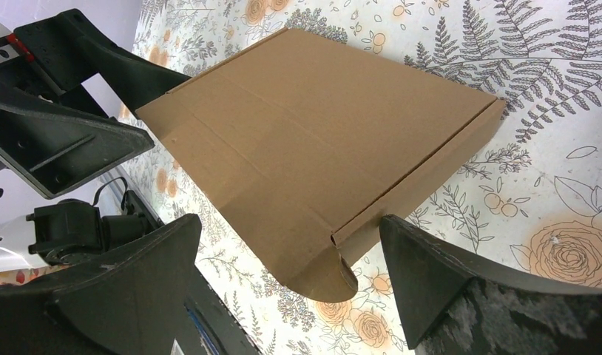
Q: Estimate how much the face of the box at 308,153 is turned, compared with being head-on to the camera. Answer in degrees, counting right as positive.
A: -13
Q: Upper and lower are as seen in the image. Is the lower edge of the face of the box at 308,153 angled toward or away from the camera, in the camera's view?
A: toward
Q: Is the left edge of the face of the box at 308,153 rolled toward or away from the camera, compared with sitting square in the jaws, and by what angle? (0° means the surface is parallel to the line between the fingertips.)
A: 11° away
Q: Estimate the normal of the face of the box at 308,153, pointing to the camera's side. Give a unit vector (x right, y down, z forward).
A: x=-0.18, y=-0.64, z=-0.74
